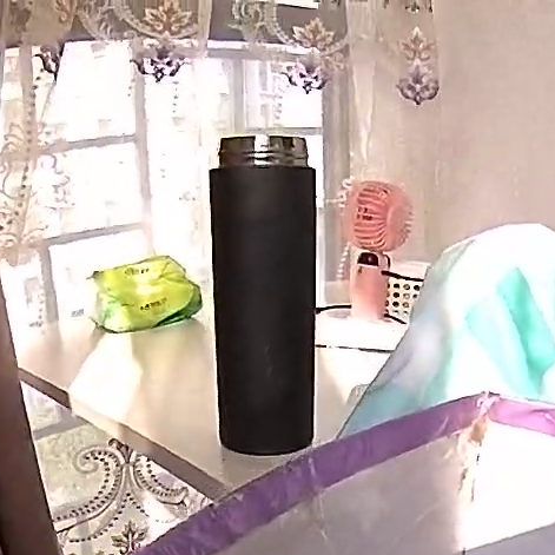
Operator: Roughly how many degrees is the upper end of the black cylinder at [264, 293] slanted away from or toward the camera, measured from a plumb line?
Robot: Away by 6 deg.
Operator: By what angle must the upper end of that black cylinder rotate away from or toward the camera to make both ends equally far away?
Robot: Turn it away from the camera by 6 deg.
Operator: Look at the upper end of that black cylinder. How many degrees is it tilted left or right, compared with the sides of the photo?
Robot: Left by 1 deg.
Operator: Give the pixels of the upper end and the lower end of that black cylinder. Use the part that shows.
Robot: [261, 135] and [267, 454]
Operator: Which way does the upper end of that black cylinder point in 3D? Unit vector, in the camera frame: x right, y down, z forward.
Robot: x=-0.01, y=-1.00, z=-0.09
